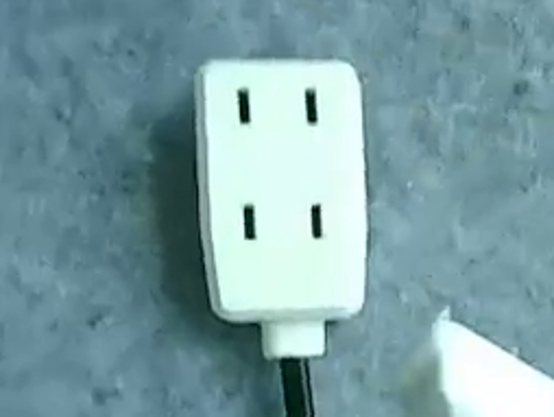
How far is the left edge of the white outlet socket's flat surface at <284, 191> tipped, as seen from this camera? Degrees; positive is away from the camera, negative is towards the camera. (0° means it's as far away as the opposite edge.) 3
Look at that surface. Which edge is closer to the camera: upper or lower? lower
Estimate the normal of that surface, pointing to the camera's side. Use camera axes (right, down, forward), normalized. [-0.06, -0.13, -0.99]
